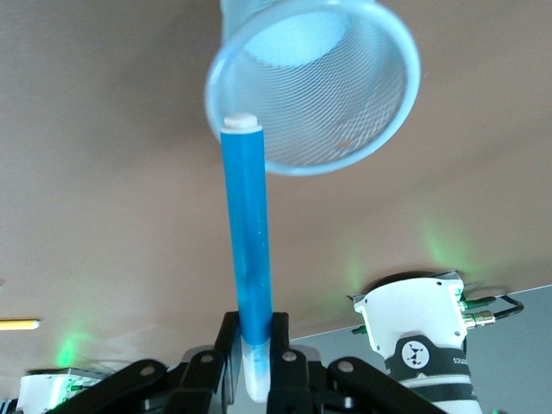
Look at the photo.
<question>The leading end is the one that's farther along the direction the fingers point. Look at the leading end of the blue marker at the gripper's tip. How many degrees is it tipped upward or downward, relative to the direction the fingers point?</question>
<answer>Downward by 72 degrees.</answer>
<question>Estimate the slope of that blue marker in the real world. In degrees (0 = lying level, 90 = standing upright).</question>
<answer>30 degrees.</answer>
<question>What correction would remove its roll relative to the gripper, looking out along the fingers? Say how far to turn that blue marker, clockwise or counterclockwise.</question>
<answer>Turn it clockwise by 1 degree.</answer>
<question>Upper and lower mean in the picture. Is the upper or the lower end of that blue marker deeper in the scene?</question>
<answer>The lower end.</answer>
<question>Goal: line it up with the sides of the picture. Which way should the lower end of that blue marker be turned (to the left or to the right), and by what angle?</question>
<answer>Turn it to the left by 4 degrees.</answer>
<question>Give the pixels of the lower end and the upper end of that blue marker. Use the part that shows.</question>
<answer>(260, 401) and (241, 114)</answer>
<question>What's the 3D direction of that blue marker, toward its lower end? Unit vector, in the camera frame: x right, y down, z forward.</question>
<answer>[0.02, 0.91, 0.41]</answer>
